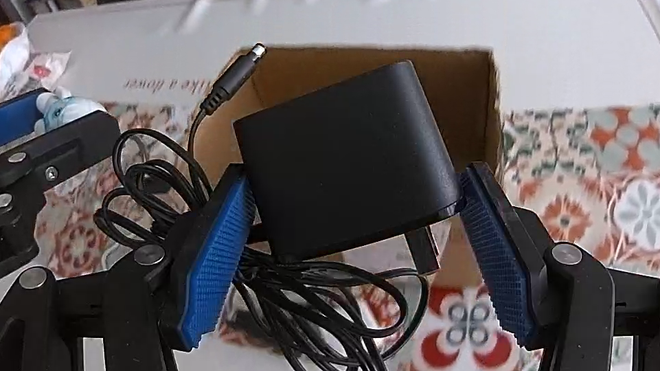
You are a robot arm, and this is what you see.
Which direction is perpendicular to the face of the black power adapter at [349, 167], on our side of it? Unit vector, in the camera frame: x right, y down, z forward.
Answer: x=-0.15, y=0.01, z=-0.99
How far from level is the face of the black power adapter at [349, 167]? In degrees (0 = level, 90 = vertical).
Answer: 31 degrees
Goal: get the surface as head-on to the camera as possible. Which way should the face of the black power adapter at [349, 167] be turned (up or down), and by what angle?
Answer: turn it 2 degrees down
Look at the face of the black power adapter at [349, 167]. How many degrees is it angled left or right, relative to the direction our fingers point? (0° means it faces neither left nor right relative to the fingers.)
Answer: 6 degrees left
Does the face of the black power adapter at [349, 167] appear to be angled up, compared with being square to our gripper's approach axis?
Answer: yes
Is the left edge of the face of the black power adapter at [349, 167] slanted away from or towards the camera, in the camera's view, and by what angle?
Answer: 6 degrees away
